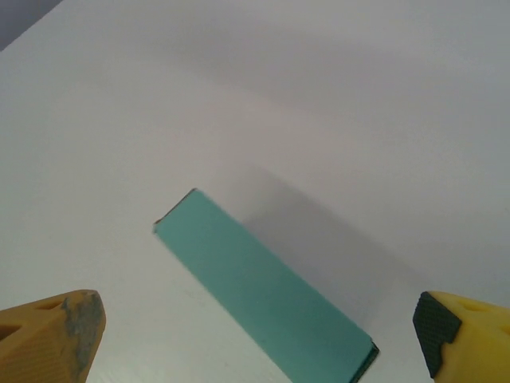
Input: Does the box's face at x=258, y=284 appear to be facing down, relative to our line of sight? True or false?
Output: false
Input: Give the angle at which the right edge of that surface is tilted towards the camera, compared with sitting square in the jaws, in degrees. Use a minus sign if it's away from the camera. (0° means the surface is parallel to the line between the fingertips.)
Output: 8
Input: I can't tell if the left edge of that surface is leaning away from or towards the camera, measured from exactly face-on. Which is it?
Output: away
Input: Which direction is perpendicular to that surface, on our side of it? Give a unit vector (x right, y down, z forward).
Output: (-0.16, -0.45, -0.88)
